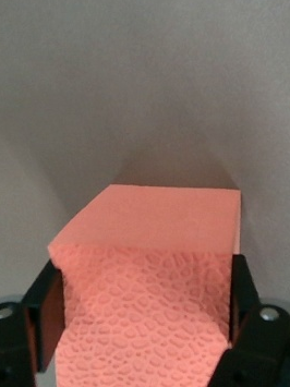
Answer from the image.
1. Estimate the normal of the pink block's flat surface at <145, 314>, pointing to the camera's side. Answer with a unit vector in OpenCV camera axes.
[-0.20, 0.27, -0.94]
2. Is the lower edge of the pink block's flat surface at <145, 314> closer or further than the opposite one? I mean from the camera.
Further
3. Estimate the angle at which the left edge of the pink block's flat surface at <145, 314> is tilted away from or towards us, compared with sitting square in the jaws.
Away by 7 degrees
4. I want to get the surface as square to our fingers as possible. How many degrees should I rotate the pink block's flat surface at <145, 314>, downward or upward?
Turn it up by 2 degrees
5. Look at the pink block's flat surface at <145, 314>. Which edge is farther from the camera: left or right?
Left
